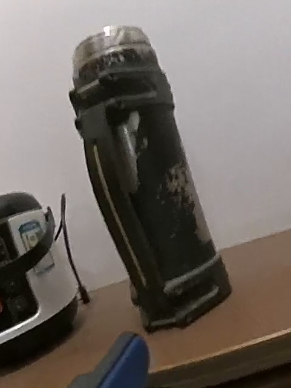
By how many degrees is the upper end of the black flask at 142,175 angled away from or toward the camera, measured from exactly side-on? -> Away by 4 deg.
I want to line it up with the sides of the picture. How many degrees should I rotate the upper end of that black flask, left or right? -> Turn it right by 16 deg.
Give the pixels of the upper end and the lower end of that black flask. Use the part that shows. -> 106,26 and 193,322
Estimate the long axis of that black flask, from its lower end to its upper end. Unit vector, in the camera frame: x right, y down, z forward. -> [-0.30, -0.95, 0.02]
